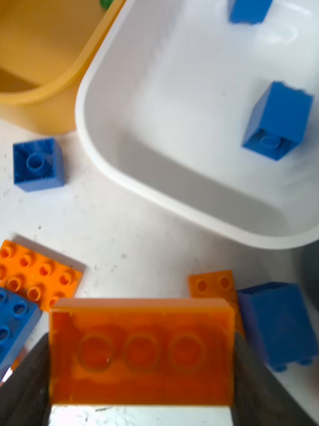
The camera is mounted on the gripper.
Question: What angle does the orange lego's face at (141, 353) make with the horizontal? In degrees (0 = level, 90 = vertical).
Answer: 12°.

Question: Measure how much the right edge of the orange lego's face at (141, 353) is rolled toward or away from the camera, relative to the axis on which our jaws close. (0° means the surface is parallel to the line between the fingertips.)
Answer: 1° toward the camera.

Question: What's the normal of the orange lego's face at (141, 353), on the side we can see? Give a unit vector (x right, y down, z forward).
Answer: (0.06, 0.01, -1.00)

